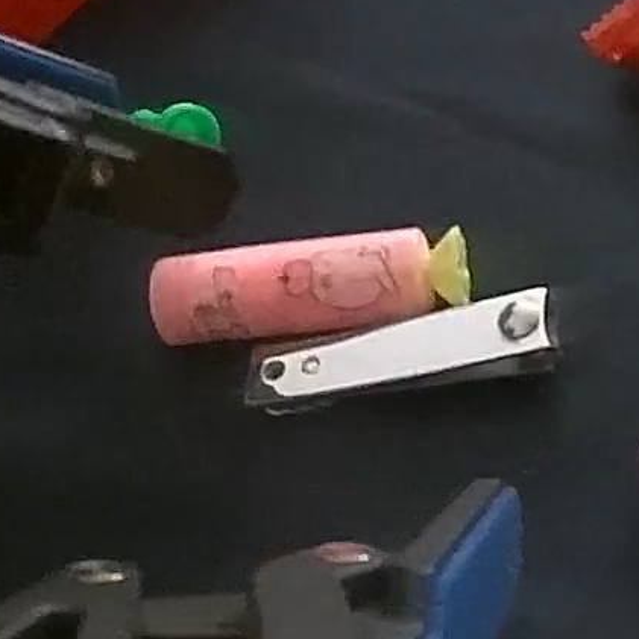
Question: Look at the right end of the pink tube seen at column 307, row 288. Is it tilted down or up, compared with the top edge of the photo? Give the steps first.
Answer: Ends: right column 467, row 266; left column 149, row 311
Result: Up

